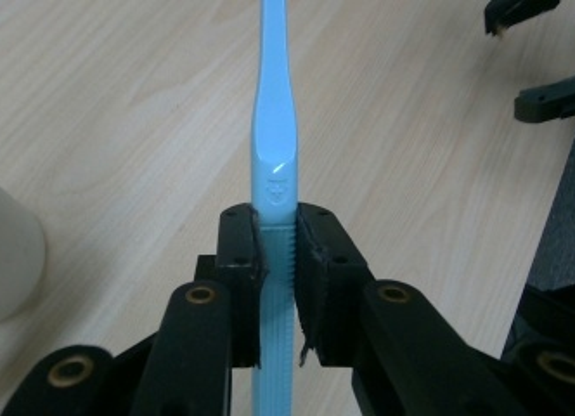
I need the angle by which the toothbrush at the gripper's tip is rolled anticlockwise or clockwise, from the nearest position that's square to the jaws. anticlockwise by 1°
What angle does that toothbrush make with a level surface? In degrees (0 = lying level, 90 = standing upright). 23°
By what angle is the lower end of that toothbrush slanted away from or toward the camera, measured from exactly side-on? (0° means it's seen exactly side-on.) away by 7°
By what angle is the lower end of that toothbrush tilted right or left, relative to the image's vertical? 0°
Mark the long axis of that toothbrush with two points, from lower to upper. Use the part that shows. (277, 415) and (273, 0)
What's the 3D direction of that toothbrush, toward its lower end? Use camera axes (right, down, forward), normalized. (0.01, 1.00, 0.09)
